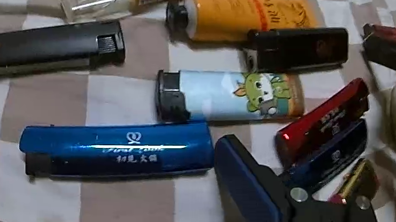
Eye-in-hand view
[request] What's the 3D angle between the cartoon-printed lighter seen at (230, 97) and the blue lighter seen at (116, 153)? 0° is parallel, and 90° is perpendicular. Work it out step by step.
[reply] Ends: left (156, 94); right (304, 98)
Axis, right to left (right, down, forward): x=-0.96, y=-0.04, z=-0.29
Other ends: right (213, 147); left (19, 150)
Other axis, left to right: x=0.95, y=-0.04, z=0.31
Result: 5 deg
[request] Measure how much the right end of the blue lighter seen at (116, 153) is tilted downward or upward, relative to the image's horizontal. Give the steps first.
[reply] Ends: right (213, 147); left (19, 150)
Result: 1 deg upward
